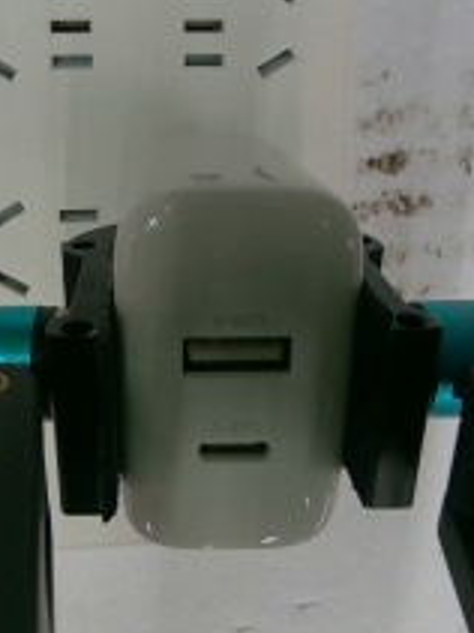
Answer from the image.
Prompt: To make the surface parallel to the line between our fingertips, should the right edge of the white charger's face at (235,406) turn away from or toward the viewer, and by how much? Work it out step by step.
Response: Normal (right, down, forward): x=0.16, y=0.32, z=-0.93
Line between the fingertips: x=0.99, y=0.00, z=0.14
Result: Turn it toward the viewer by 2 degrees

